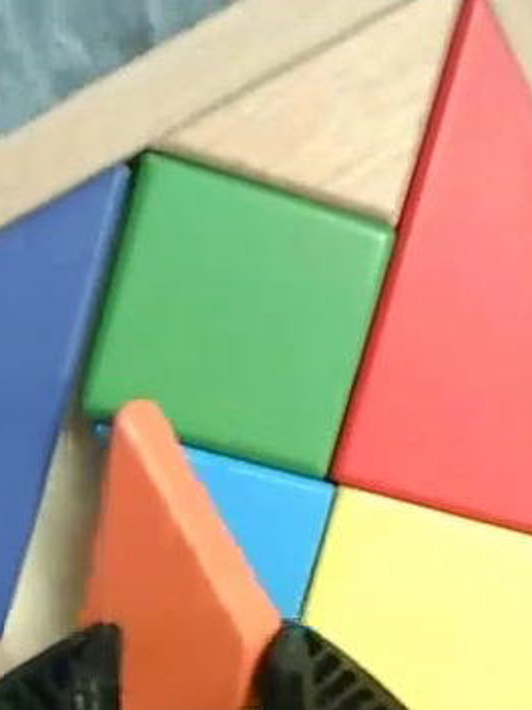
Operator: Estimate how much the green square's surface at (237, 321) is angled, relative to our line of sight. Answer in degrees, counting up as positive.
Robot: 4
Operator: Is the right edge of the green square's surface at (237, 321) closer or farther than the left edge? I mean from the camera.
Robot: farther
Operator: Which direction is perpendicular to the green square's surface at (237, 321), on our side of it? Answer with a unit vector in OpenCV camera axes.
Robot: [0.18, -0.04, -0.98]
